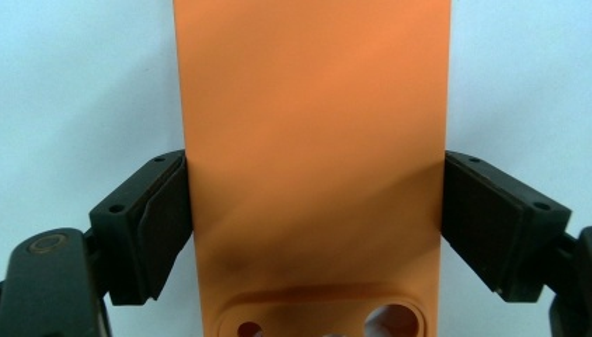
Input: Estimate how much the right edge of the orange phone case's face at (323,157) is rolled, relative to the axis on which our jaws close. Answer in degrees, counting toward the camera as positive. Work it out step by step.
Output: Normal (right, down, forward): x=0.00, y=0.17, z=-0.99
Line between the fingertips: x=1.00, y=0.00, z=0.00
Result: 0
